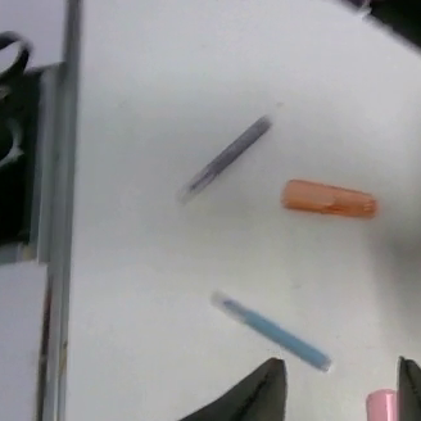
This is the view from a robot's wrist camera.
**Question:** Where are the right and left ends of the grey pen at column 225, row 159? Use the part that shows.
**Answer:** column 269, row 118 and column 180, row 200

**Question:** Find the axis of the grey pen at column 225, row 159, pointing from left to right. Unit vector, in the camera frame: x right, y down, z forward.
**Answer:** [0.72, -0.69, 0.09]

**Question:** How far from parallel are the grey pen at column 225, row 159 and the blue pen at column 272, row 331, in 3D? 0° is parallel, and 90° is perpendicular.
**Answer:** 78°

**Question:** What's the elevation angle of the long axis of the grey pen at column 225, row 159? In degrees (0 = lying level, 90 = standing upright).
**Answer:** 4°

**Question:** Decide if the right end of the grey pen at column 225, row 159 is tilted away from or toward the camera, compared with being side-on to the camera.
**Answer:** Away

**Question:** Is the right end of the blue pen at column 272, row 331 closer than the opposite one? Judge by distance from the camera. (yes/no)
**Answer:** Yes

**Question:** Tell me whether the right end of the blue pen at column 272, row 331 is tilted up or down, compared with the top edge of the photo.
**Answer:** Down

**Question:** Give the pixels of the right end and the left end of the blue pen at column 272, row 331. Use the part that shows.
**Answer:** column 330, row 366 and column 212, row 295

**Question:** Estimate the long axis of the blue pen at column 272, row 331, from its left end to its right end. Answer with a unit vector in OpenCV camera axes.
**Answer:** [0.72, 0.38, -0.58]

